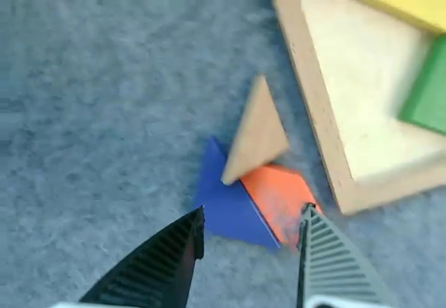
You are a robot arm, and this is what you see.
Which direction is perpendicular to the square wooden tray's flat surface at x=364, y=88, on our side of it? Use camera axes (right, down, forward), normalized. [-0.07, 0.25, -0.97]
